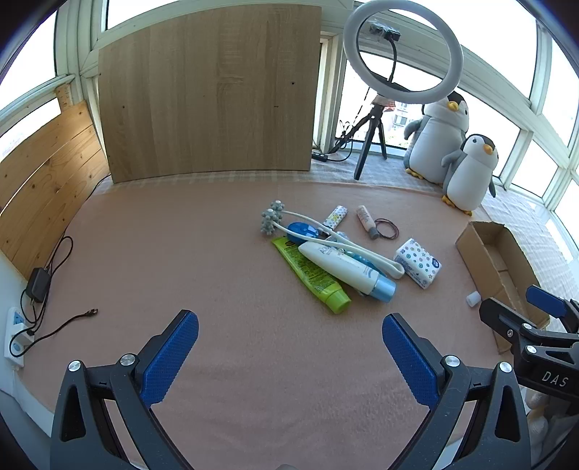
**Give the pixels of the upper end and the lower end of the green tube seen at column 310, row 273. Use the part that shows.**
column 275, row 237 and column 345, row 308

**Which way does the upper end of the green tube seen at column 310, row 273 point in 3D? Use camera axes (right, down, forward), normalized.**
[-0.56, -0.53, 0.64]

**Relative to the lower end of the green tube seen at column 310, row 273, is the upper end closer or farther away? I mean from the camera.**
farther away

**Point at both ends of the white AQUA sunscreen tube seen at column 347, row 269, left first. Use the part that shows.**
column 301, row 242 and column 393, row 295

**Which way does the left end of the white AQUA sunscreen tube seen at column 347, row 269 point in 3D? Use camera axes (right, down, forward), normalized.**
[-0.81, -0.45, 0.37]

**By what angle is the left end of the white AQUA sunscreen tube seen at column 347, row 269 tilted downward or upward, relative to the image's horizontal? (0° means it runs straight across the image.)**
up by 30 degrees

